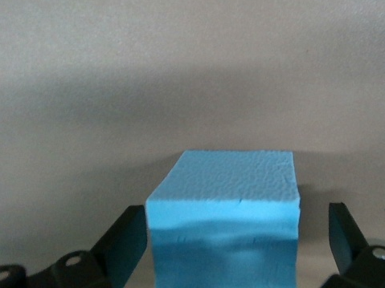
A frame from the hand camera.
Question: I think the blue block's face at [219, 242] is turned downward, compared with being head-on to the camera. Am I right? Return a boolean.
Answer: True

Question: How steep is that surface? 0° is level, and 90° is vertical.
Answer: 2°.

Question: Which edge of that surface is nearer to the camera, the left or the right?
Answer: Right.

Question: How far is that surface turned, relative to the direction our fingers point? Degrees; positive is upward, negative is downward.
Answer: -2

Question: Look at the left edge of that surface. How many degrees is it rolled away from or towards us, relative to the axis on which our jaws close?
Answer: Away by 3°.

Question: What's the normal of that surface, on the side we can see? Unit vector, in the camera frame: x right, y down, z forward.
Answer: [-0.23, 0.29, -0.93]

